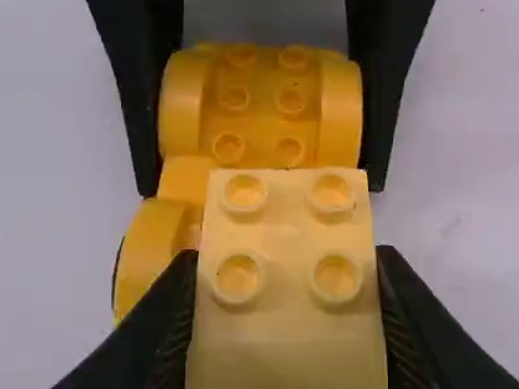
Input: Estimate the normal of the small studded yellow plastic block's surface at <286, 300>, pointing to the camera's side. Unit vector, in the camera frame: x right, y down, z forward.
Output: (-0.03, -0.44, -0.90)
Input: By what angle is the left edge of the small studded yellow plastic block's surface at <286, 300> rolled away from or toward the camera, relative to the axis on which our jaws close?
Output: Toward by 2°
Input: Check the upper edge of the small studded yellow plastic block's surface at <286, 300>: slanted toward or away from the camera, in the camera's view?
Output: Away
